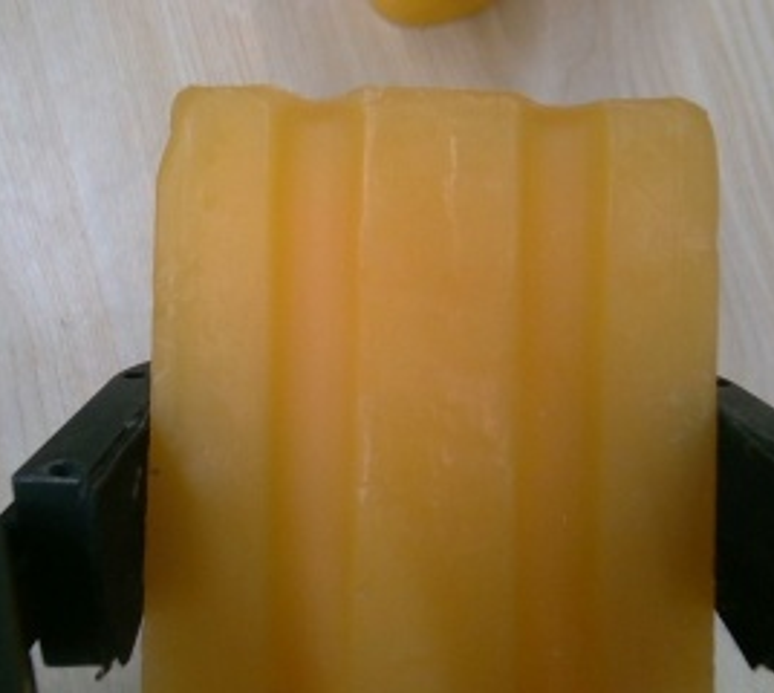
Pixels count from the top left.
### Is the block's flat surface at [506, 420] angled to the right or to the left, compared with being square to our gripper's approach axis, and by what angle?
right by 4 degrees

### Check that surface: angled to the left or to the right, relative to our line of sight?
right

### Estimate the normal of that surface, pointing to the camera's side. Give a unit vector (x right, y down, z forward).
(0.14, 0.00, -0.99)

